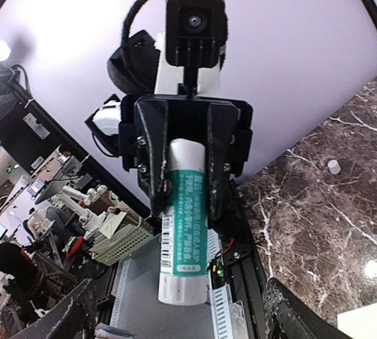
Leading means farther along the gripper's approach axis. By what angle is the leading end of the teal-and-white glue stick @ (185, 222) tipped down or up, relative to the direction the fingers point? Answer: up by 47°
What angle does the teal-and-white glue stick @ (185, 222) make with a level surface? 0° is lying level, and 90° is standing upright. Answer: 31°
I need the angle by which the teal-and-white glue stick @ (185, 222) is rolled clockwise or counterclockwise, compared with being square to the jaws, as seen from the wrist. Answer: clockwise by 3°
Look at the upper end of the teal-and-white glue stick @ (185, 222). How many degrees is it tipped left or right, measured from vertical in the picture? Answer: right by 2°
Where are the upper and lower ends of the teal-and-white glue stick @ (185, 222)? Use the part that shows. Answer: (187, 139) and (182, 305)
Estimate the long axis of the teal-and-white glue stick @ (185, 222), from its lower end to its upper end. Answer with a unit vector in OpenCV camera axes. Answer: x=0.02, y=-0.95, z=0.31
